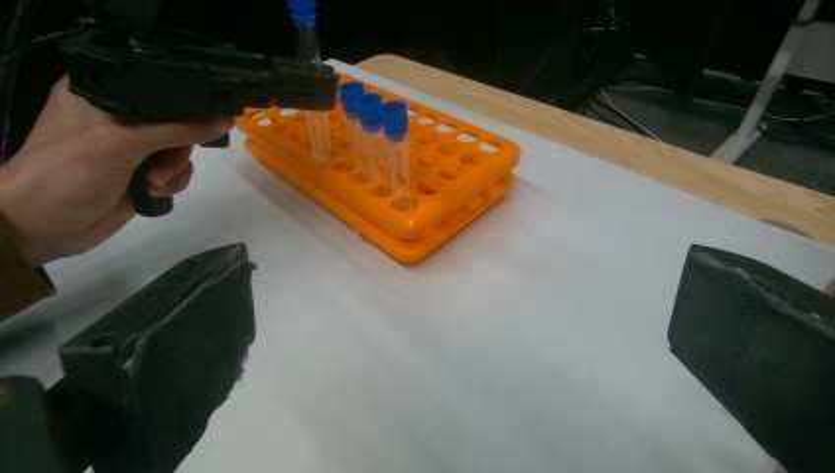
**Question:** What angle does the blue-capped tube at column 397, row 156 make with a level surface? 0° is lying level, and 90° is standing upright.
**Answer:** 87 degrees.

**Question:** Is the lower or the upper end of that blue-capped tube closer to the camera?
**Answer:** Upper.

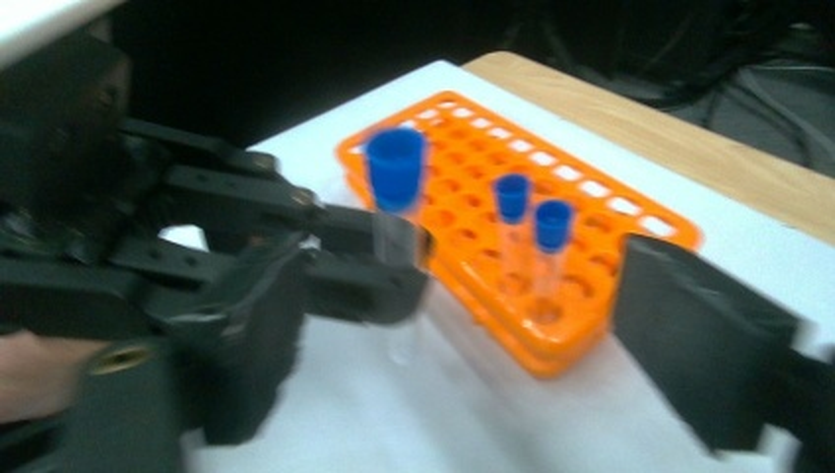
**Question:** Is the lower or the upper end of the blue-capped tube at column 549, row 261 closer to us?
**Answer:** Upper.

